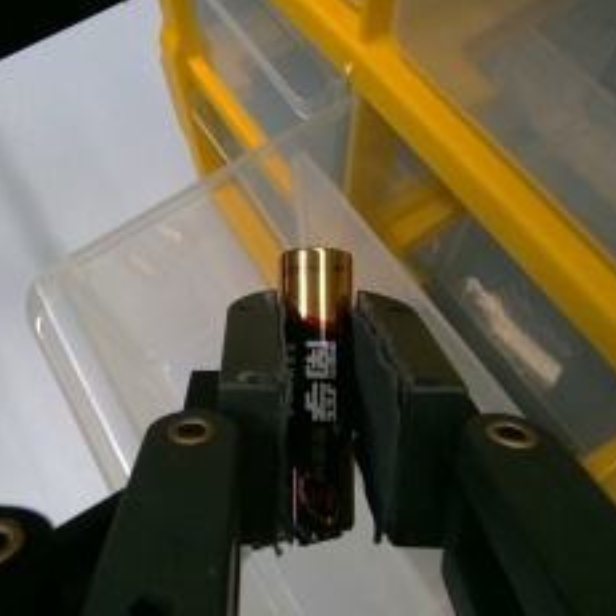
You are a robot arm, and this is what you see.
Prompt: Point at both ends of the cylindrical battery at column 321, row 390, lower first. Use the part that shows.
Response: column 328, row 543 and column 314, row 248

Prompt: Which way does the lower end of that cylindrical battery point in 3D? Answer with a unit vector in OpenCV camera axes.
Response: [0.04, 0.95, -0.30]

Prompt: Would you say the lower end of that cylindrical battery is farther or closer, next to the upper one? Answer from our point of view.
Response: Closer.

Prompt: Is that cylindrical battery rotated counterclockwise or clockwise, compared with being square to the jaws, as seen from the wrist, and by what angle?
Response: 1° CCW.

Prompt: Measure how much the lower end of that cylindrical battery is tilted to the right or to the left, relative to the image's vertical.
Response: 3° right.

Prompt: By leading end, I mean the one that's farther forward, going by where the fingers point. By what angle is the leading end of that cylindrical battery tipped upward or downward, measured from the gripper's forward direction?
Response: 53° up.

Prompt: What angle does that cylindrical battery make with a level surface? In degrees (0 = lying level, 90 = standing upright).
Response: 6°.

